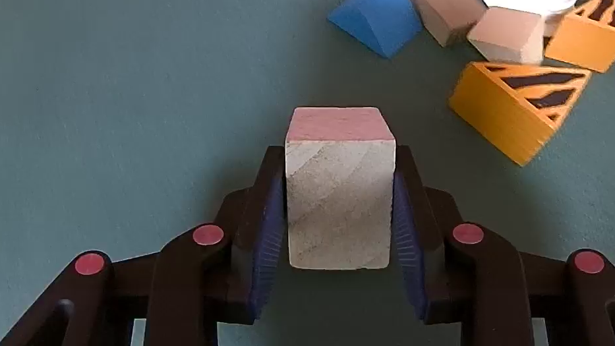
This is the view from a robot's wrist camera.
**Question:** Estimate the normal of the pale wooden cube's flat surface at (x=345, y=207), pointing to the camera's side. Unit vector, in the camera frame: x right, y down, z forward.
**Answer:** (-0.06, 0.41, -0.91)

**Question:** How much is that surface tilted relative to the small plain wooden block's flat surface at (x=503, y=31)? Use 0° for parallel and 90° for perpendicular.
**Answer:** 60 deg.

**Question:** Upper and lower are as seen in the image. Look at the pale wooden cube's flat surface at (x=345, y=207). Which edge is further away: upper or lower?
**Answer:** Lower.

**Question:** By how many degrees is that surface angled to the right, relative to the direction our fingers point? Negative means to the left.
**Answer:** 0

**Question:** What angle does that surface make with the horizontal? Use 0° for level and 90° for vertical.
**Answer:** 49 deg.

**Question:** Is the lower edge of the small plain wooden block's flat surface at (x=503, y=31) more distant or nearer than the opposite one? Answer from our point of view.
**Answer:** Nearer.

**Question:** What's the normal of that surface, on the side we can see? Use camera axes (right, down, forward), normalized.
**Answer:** (-0.29, -0.55, -0.78)

